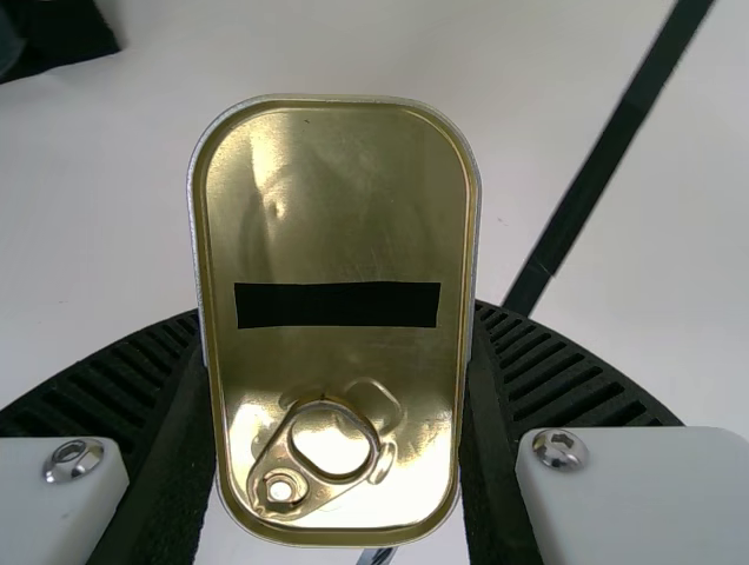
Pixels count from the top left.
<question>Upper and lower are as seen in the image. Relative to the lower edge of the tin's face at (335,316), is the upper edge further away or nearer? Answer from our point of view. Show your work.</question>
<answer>Normal (right, down, forward): (0.02, 0.17, -0.98)
Result: nearer</answer>
